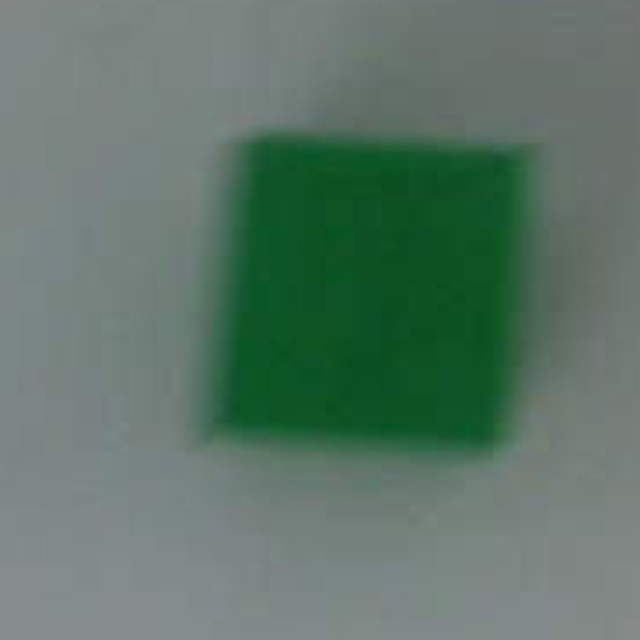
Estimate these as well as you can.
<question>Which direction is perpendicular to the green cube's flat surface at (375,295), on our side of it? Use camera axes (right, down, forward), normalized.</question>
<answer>[0.01, -0.05, -1.00]</answer>
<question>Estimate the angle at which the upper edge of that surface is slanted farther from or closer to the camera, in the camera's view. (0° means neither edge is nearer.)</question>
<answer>4° farther from the camera</answer>
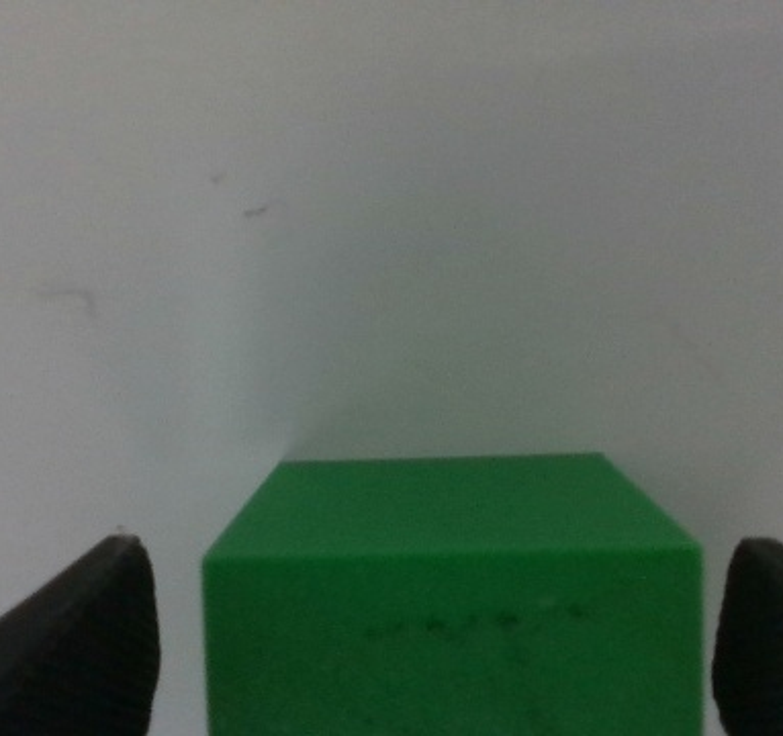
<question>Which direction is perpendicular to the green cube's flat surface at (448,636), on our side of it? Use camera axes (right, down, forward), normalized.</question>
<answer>[0.01, 0.08, -1.00]</answer>
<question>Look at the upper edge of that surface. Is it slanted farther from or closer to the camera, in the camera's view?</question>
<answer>closer to the camera</answer>
